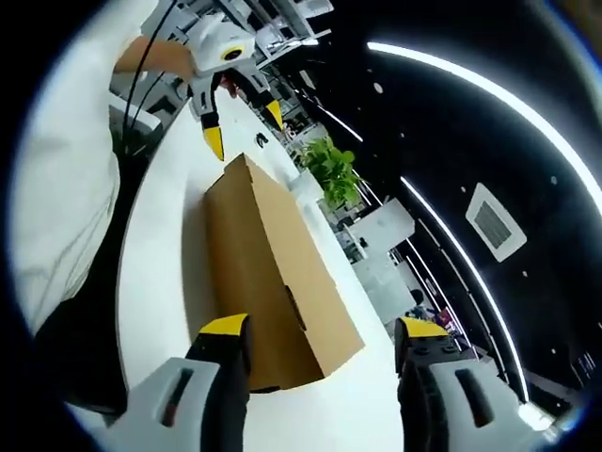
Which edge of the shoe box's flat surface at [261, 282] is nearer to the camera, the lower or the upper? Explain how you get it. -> Normal (right, down, forward): x=-0.51, y=-0.35, z=-0.78
Result: the lower edge
